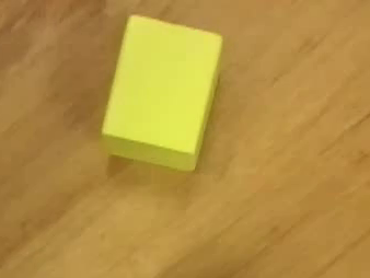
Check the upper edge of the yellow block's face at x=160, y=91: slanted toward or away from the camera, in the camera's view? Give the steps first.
Normal (right, down, forward): [0.15, -0.19, -0.97]
Result: Away from the camera.
